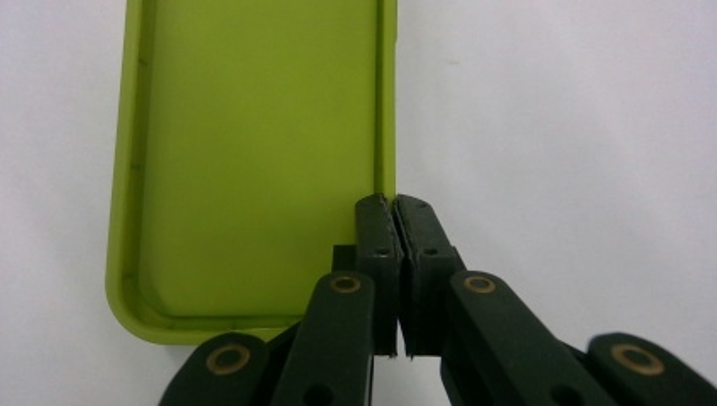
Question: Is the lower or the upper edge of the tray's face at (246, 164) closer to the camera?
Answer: lower

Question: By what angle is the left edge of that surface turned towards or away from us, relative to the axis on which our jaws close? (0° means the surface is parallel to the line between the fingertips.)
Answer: towards by 6°

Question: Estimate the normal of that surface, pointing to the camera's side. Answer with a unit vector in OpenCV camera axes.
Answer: [0.11, -0.08, -0.99]

